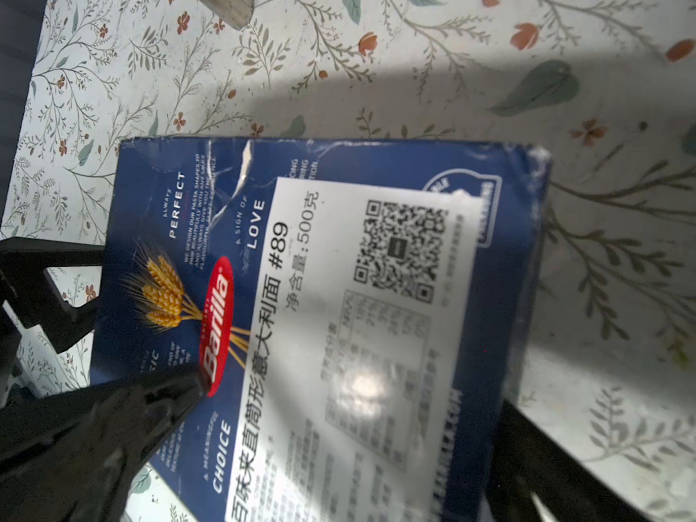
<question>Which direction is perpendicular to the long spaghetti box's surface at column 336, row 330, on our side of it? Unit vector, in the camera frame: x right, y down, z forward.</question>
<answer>[-0.49, 0.01, -0.87]</answer>
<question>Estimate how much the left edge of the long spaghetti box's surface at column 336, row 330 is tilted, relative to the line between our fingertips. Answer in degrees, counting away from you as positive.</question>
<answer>37</answer>
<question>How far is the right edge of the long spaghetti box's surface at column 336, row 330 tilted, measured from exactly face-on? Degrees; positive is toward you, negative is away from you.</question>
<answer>32</answer>
